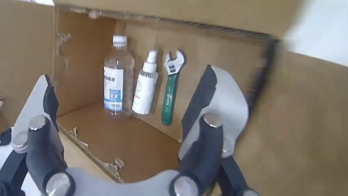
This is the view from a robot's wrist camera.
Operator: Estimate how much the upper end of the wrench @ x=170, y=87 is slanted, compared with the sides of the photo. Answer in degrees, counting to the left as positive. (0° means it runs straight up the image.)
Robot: -8
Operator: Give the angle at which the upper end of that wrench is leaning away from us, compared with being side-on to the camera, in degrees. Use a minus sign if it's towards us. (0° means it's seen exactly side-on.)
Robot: -16
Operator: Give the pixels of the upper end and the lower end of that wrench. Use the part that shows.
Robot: x=175, y=49 and x=165, y=125
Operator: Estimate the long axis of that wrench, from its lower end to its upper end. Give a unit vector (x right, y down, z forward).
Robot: [0.15, -0.93, -0.32]
